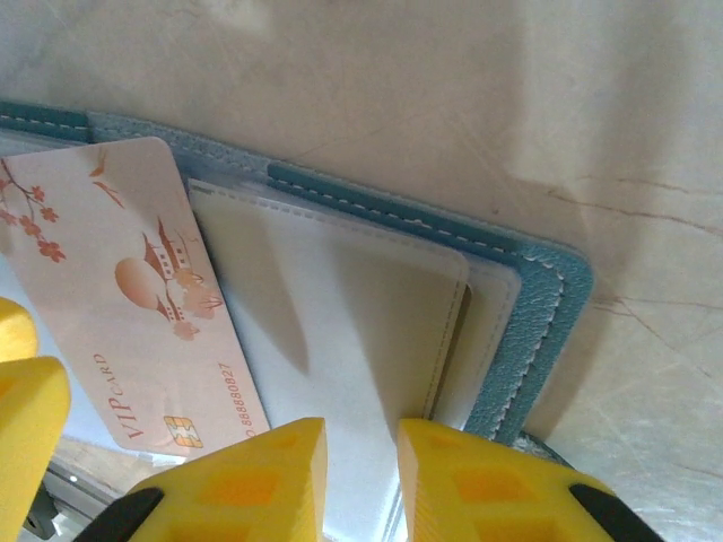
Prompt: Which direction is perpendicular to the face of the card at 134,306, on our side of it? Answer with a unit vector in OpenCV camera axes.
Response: [-0.27, 0.46, -0.85]

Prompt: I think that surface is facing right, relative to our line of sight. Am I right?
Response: Nope

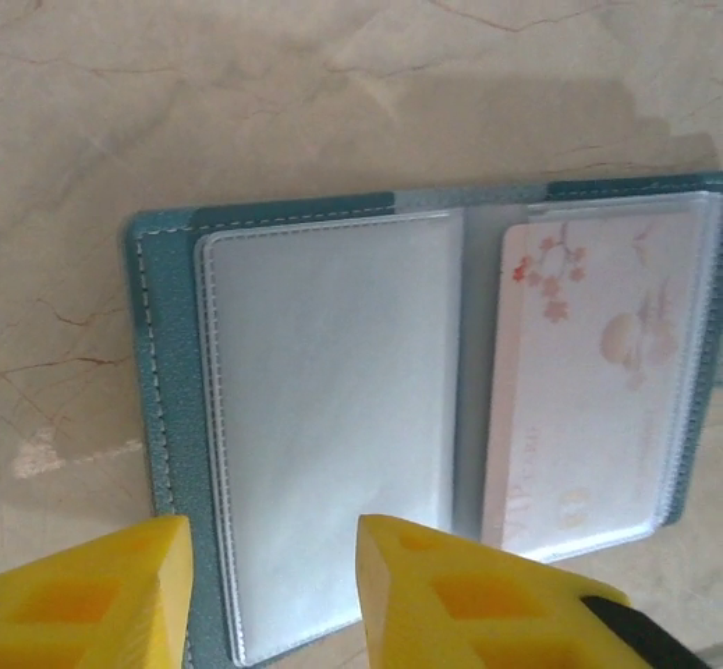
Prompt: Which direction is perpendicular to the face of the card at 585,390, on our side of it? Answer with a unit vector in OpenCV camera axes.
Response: [0.47, 0.24, -0.85]

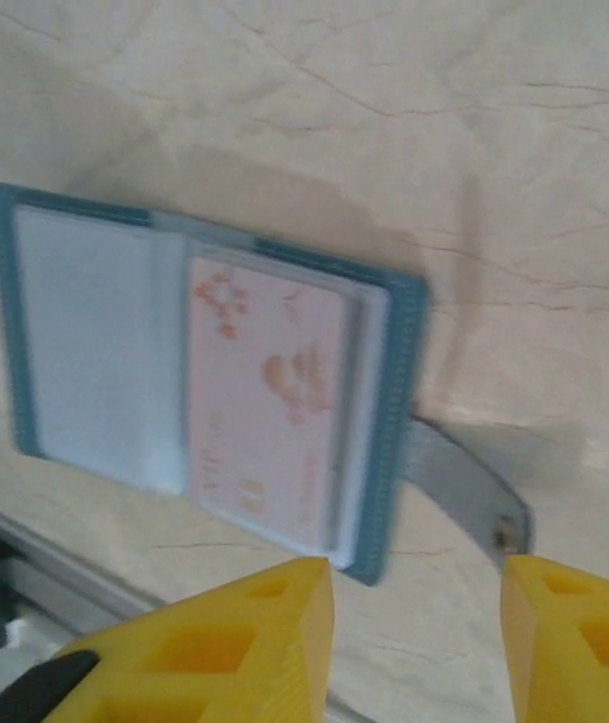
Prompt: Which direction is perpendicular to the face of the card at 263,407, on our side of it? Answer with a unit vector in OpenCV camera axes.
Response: [-0.53, 0.28, -0.80]

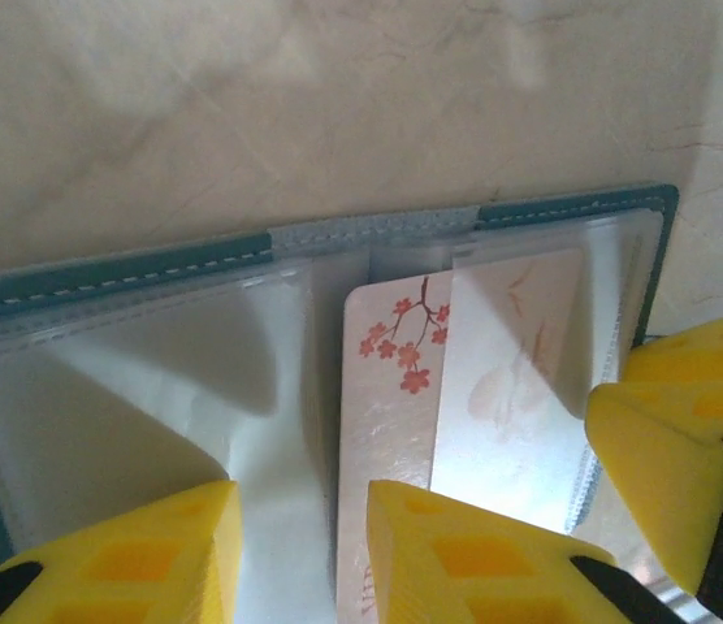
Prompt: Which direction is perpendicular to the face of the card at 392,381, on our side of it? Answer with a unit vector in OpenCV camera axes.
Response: [0.46, 0.37, -0.80]

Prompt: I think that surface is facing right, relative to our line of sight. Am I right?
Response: Yep

